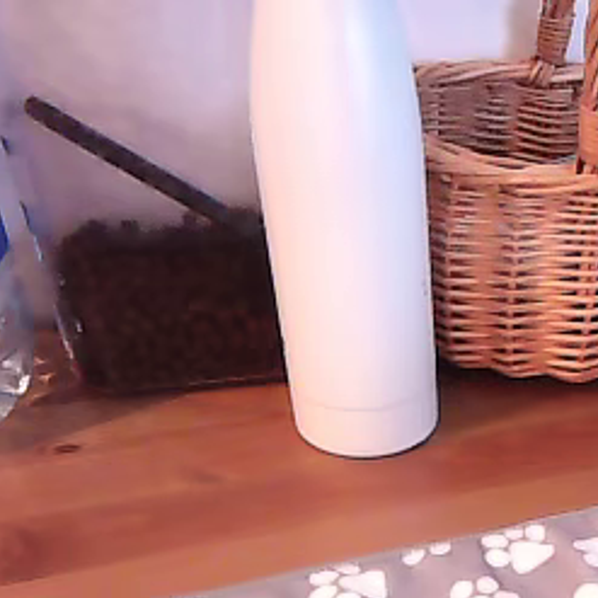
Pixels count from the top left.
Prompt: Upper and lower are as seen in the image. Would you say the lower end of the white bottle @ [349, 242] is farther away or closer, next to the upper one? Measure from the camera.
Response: farther away

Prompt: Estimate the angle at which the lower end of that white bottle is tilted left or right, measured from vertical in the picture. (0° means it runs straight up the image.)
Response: right by 7 degrees

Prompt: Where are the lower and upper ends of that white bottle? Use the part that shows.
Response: [375, 456] and [319, 0]

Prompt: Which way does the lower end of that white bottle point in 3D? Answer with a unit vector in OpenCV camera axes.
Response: [0.11, 0.87, 0.47]

